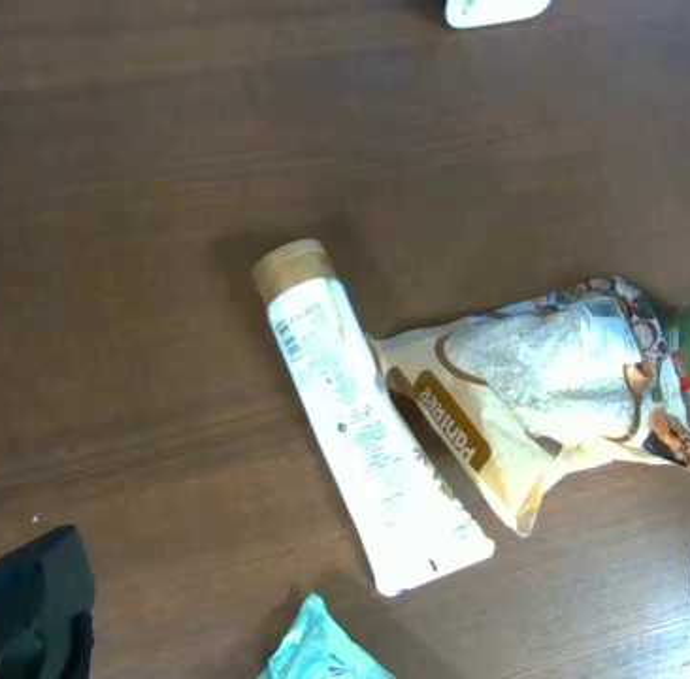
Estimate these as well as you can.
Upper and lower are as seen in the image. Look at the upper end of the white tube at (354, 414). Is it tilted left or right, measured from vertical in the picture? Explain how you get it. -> Ends: upper (280, 249); lower (432, 586)
Result: left
